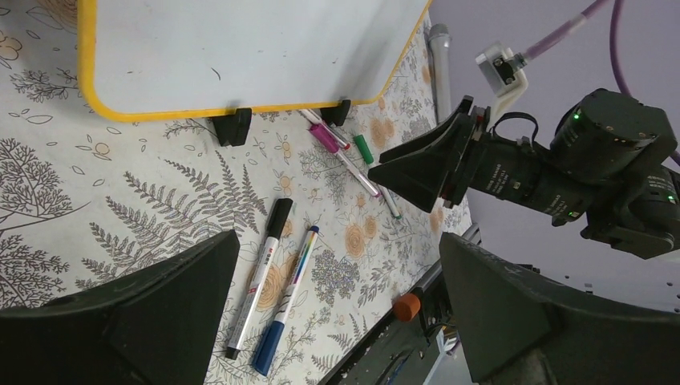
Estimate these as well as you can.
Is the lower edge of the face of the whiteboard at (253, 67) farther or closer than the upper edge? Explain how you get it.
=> Normal (right, down, forward): [0.73, 0.60, -0.31]
Result: farther
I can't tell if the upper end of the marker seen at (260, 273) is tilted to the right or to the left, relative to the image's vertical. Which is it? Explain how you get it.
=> Ends: upper (286, 197); lower (231, 359)
Result: to the right
